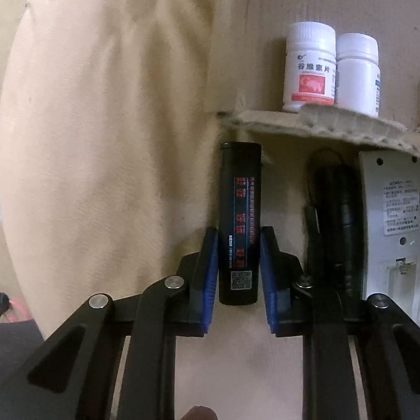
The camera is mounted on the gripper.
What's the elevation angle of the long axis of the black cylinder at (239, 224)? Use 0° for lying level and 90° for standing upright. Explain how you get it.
Ends: upper (241, 142); lower (237, 305)
Axis, lower to upper (right, down, forward): x=0.02, y=-1.00, z=-0.09
Up: x=-0.10, y=0.10, z=-0.99
Result: 1 deg

